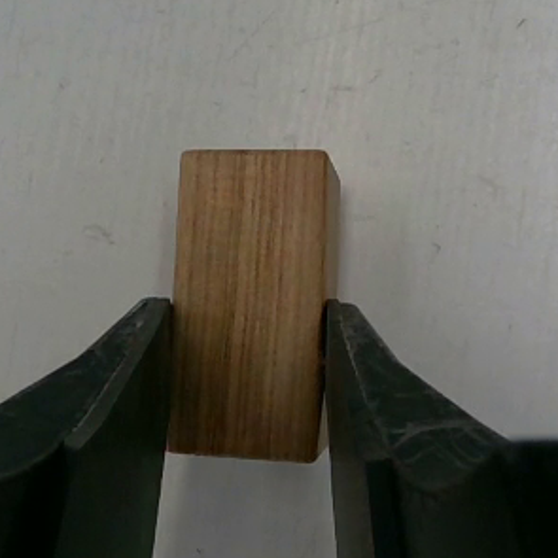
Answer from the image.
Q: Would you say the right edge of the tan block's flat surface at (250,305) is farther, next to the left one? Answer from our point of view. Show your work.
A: Normal (right, down, forward): [-0.16, -0.07, -0.98]
Result: Nope.
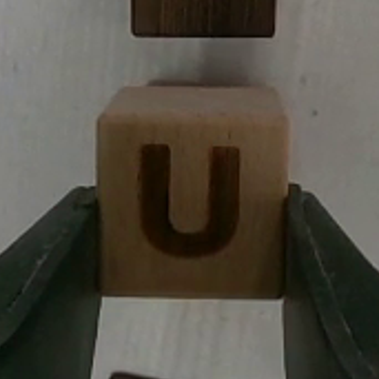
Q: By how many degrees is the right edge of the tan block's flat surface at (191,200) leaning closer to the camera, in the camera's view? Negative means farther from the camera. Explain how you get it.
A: Normal (right, down, forward): [0.01, 0.26, -0.97]
Result: -1
